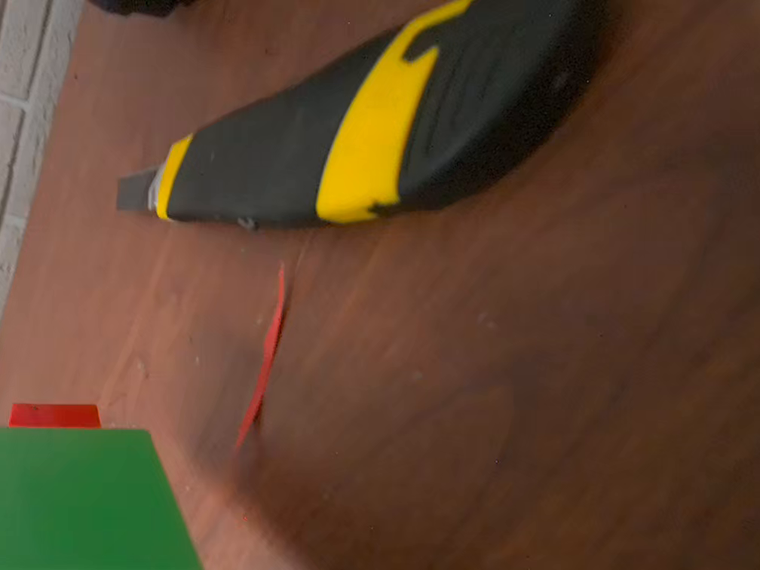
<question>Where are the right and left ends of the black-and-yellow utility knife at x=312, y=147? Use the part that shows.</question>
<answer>x=597, y=70 and x=117, y=199</answer>
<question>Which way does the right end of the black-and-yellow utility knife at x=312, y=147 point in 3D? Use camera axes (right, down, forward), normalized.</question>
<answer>[0.74, 0.10, -0.66]</answer>
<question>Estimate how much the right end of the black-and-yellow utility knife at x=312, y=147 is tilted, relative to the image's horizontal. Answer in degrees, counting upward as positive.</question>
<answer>15</answer>
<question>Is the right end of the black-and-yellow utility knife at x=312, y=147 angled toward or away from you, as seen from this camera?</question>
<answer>Toward.</answer>
